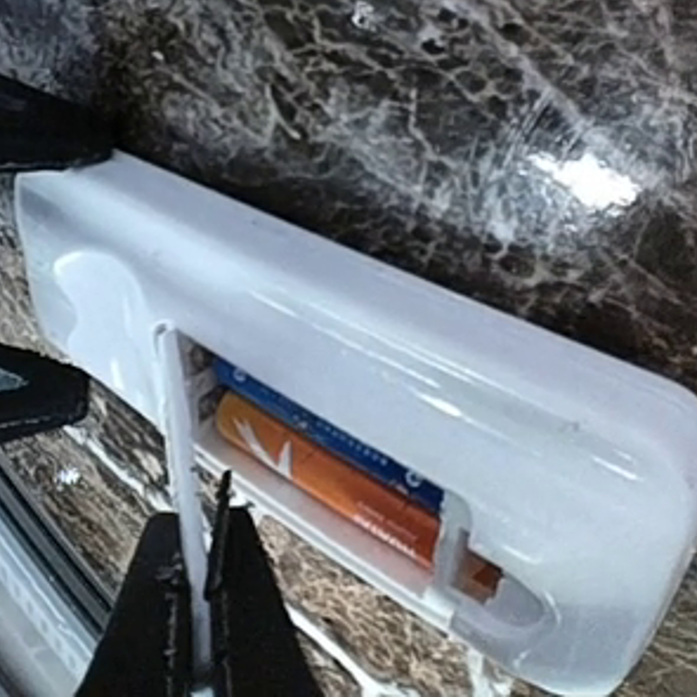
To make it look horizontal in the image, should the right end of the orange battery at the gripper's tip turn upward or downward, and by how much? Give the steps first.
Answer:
Ends: right (x=441, y=548); left (x=217, y=405)
Result: Turn it 33 deg upward.
